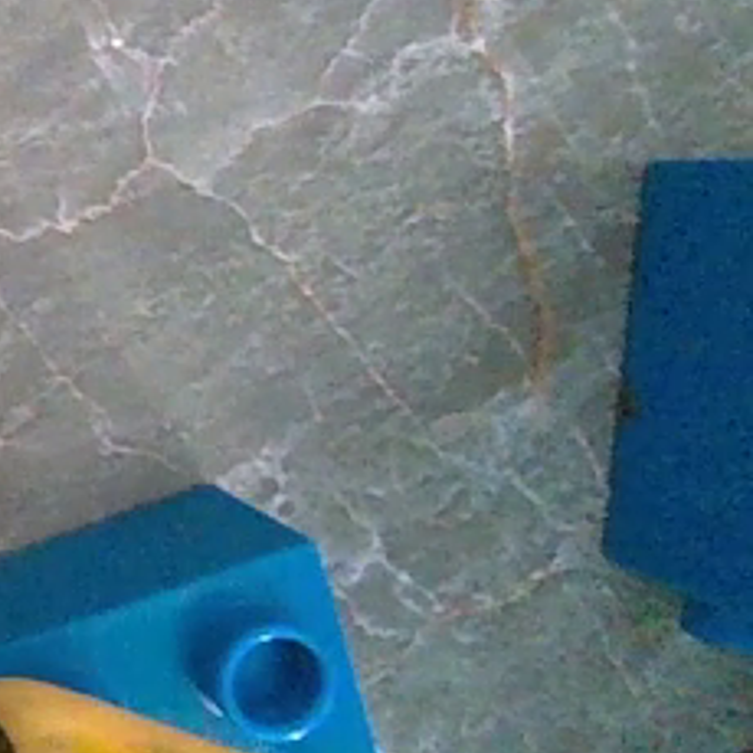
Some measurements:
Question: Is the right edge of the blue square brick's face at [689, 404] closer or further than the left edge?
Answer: Closer

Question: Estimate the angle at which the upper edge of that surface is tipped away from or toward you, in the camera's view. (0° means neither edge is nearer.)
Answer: 0 degrees

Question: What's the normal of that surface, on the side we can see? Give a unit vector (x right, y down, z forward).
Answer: [-0.86, -0.01, -0.51]

